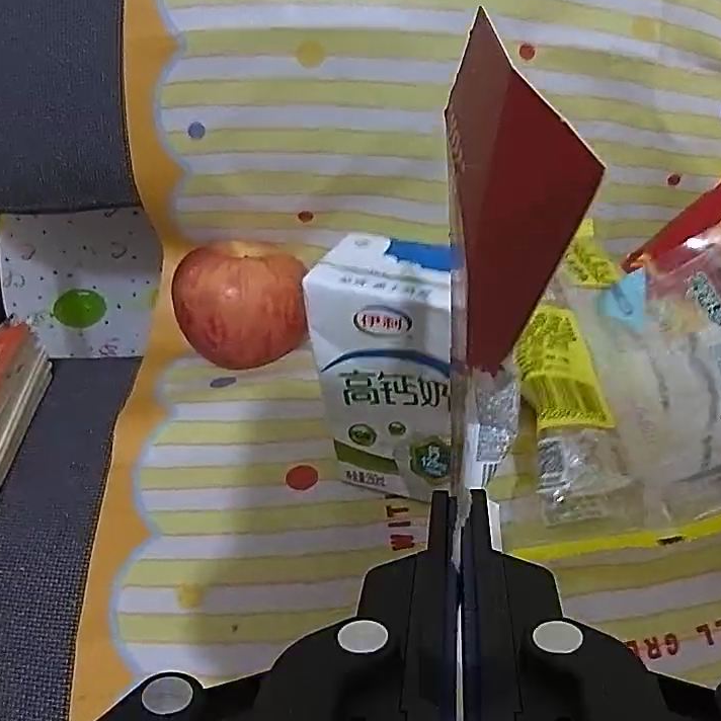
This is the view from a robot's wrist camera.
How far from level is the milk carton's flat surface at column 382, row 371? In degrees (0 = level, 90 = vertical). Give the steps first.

Normal (right, down, forward): [-0.32, 0.66, -0.68]
Up: [-0.01, -0.77, -0.63]
Result: 86 deg.

